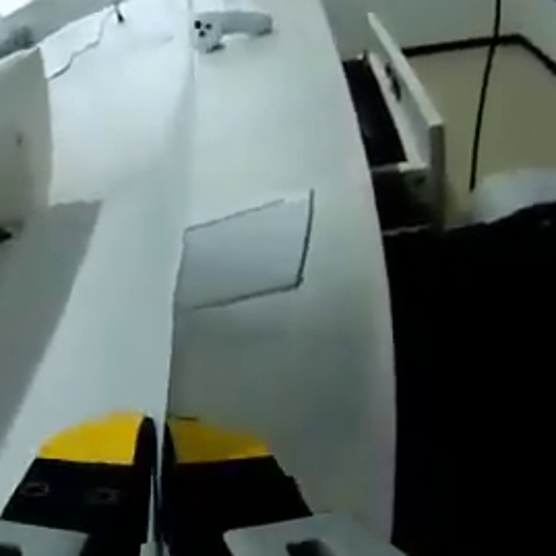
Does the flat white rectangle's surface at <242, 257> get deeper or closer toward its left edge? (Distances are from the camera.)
deeper
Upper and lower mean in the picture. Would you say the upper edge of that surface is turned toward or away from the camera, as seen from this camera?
away
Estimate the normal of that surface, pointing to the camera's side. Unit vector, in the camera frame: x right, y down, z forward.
[-0.38, -0.67, -0.64]
